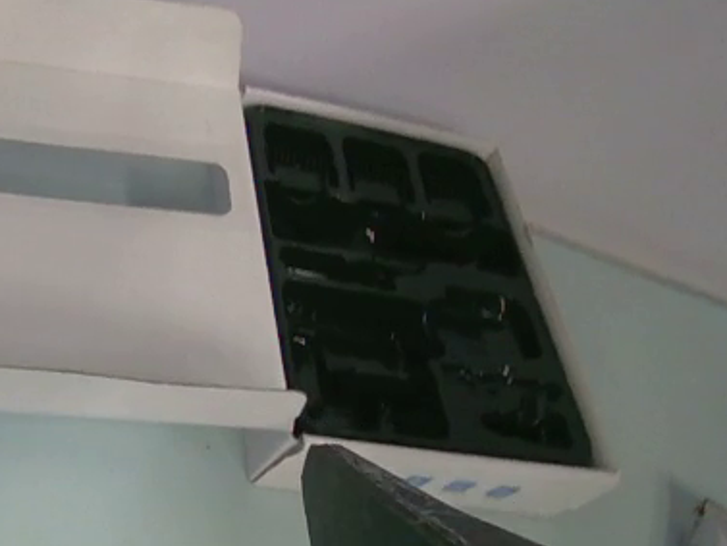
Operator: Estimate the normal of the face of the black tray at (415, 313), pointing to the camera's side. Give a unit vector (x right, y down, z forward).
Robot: (0.46, -0.61, -0.65)
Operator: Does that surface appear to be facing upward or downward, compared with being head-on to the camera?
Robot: up
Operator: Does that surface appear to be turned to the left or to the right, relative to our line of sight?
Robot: right
